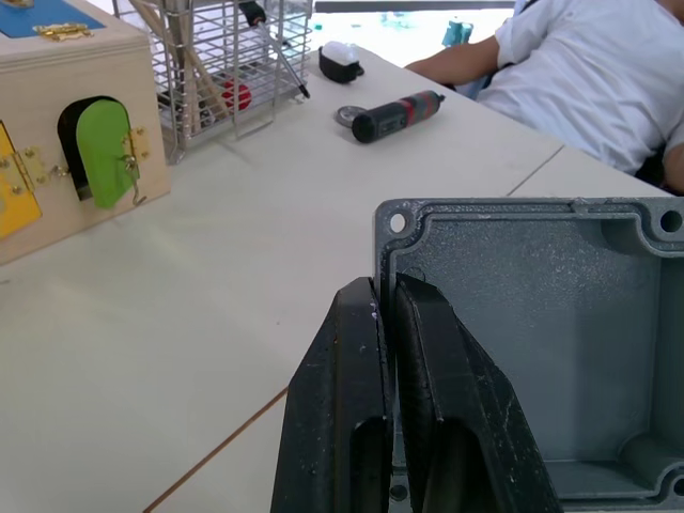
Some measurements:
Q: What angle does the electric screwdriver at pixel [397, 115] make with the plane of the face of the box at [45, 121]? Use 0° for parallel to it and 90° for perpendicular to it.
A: 5 degrees
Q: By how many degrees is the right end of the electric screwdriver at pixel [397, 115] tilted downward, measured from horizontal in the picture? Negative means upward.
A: -22
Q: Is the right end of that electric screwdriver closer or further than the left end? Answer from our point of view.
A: further
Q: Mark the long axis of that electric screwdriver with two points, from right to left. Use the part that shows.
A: [444, 95] and [353, 133]
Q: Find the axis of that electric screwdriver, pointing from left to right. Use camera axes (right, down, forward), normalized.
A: x=0.67, y=-0.45, z=0.60
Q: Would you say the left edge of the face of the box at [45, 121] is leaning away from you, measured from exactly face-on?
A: no
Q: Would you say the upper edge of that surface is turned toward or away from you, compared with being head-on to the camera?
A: toward
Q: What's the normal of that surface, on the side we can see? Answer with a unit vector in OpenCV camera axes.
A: x=0.79, y=0.50, z=-0.36
